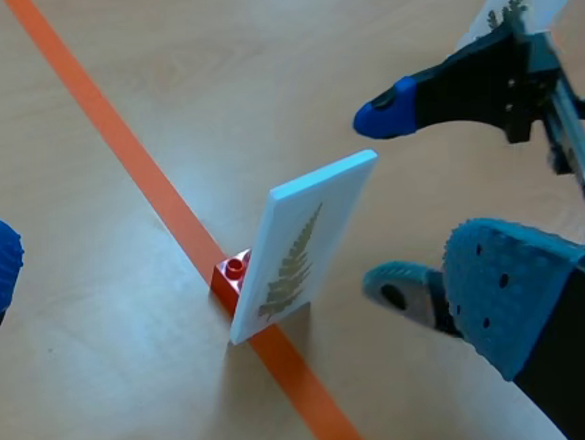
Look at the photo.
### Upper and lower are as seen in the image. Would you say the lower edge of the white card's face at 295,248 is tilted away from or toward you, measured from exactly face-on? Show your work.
Normal (right, down, forward): [0.64, 0.65, -0.40]
Result: Away from me.

